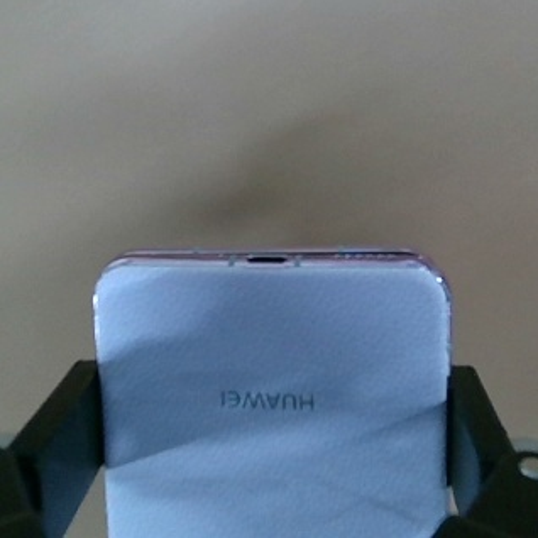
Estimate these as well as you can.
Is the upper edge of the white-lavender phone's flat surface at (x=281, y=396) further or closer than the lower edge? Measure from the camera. Closer.
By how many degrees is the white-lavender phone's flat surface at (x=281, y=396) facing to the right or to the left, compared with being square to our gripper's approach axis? Left by 4°.
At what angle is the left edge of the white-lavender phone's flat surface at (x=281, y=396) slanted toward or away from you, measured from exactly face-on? Away by 8°.
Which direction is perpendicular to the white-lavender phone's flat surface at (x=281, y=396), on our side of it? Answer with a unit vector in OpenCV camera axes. x=-0.14, y=0.24, z=-0.96
